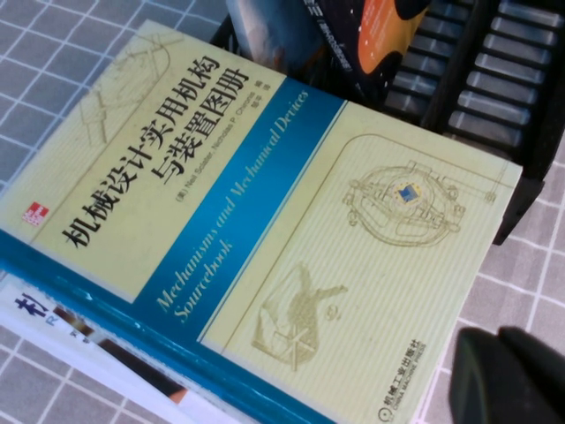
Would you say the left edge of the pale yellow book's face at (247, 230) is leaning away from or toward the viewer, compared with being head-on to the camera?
Away

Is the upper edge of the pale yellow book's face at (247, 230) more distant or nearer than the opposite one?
More distant

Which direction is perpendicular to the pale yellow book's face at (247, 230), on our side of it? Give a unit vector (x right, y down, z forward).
(-0.07, -0.44, -0.90)

